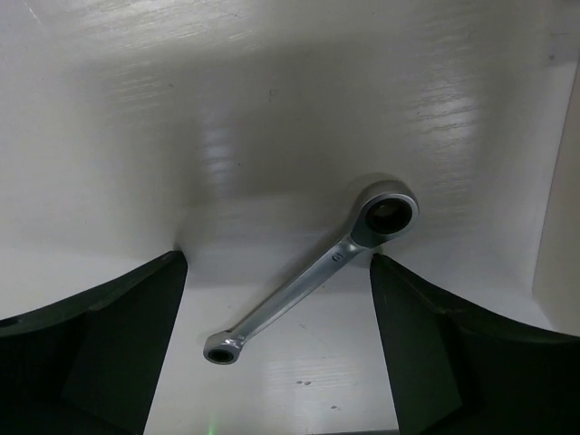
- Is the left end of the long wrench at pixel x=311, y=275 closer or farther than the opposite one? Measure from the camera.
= Farther
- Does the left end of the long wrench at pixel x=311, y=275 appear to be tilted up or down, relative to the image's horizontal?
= Down
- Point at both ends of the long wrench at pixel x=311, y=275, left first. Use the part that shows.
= x=207, y=361 and x=411, y=192
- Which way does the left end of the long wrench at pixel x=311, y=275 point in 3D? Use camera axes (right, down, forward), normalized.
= x=-0.60, y=0.61, z=0.52
